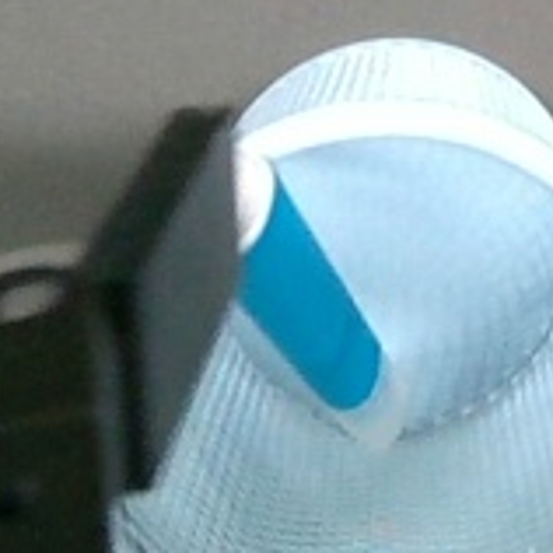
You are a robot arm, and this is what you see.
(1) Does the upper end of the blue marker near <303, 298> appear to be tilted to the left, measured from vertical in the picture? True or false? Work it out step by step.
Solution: Ends: upper <226, 156>; lower <384, 447>
Result: true
